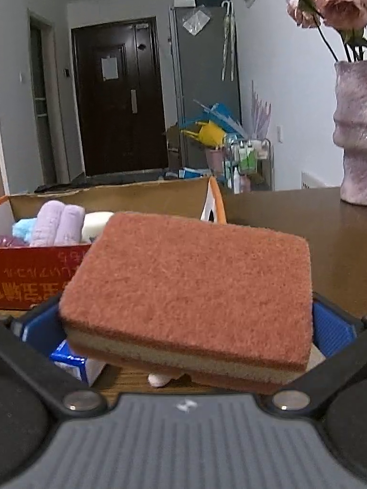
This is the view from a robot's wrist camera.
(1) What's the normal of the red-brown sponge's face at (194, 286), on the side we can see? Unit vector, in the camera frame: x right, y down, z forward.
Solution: x=0.04, y=-0.73, z=-0.69
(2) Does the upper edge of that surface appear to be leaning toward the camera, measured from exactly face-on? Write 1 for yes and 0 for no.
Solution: 0
